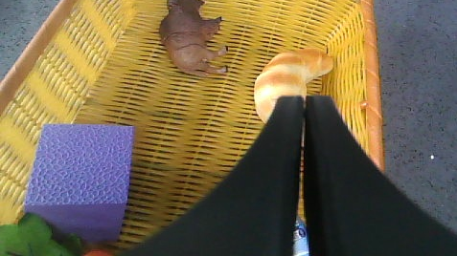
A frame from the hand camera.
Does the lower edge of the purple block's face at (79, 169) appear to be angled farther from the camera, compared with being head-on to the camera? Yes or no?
No.
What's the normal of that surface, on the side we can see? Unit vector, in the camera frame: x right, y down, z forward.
(0.21, -0.55, -0.80)
